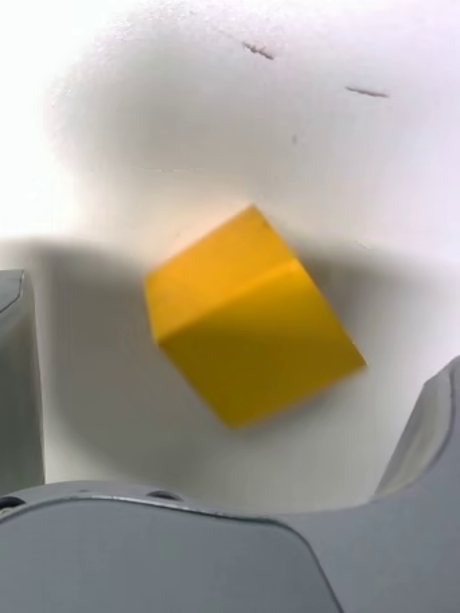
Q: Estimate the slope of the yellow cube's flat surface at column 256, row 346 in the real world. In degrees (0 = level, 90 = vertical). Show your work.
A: Normal (right, down, forward): x=0.19, y=0.42, z=-0.89
Up: x=0.20, y=0.47, z=-0.86
Result: 3 degrees
